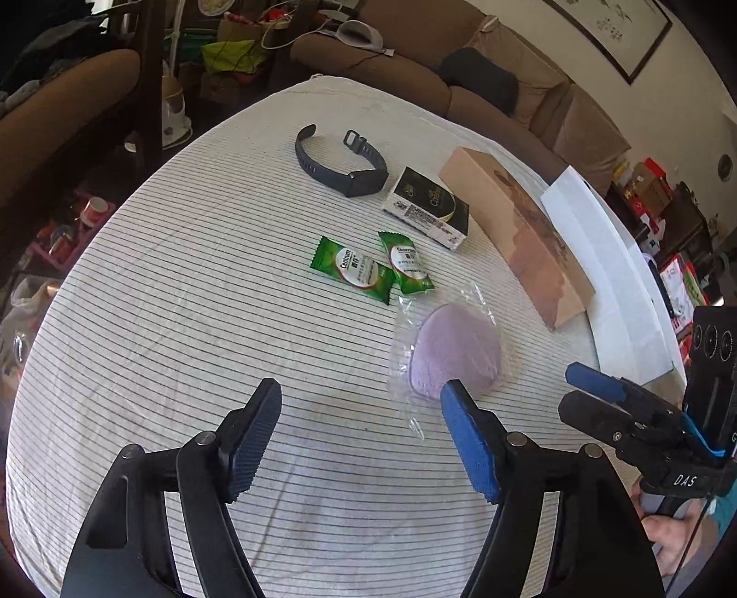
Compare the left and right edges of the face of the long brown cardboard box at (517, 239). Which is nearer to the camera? right
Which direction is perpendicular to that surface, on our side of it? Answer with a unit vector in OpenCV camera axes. (-0.78, 0.23, -0.58)
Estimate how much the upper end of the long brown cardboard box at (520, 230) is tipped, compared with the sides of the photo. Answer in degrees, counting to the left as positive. 36
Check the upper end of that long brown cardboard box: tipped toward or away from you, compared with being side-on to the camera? away
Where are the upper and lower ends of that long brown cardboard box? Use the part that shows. (454, 151) and (574, 317)
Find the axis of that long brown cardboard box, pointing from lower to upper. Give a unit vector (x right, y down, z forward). (-0.46, -0.84, 0.28)
